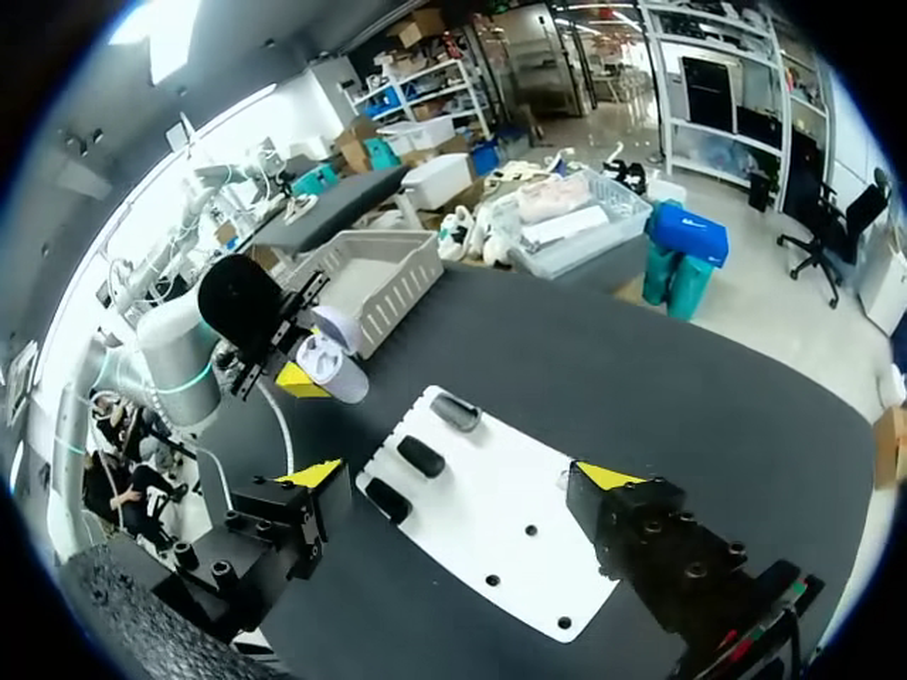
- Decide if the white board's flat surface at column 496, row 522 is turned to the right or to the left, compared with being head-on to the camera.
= left
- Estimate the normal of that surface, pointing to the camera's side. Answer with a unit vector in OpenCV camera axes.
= [-0.33, -0.62, -0.71]
